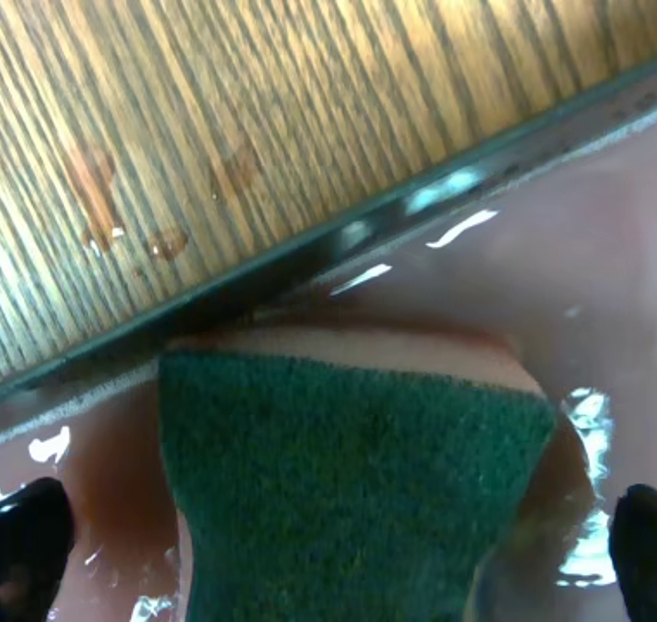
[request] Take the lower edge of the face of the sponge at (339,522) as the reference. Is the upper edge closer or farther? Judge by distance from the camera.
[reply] closer
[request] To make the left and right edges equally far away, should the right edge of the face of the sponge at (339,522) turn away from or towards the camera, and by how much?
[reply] turn it 6 degrees away from the camera
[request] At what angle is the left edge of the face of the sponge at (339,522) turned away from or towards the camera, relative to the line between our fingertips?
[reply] 5 degrees away
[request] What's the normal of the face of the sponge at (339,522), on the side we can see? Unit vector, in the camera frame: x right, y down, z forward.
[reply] (-0.11, 0.21, -0.97)
